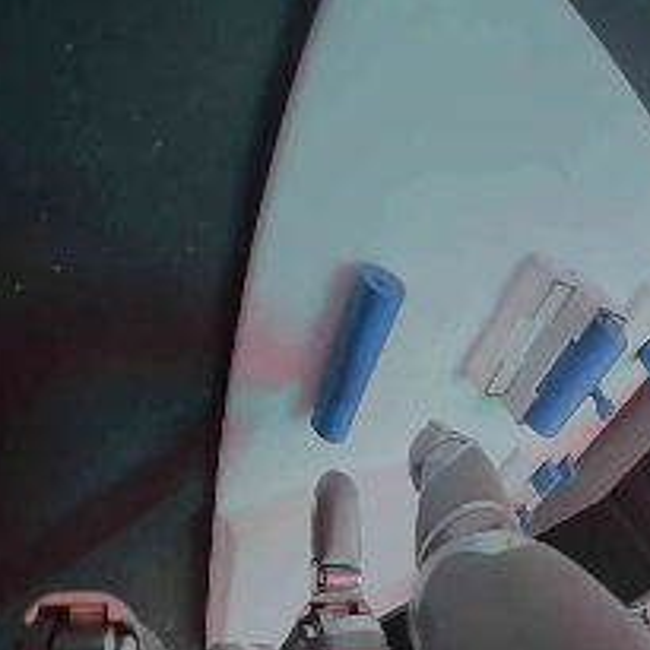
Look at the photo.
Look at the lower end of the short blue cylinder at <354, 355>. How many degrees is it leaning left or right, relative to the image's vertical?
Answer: Left by 21 degrees
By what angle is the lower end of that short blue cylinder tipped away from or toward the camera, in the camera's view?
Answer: Away by 33 degrees
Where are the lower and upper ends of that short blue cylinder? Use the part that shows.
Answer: <323, 438> and <388, 272>
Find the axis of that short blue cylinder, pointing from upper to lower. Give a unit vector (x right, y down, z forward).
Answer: x=-0.32, y=0.80, z=0.51
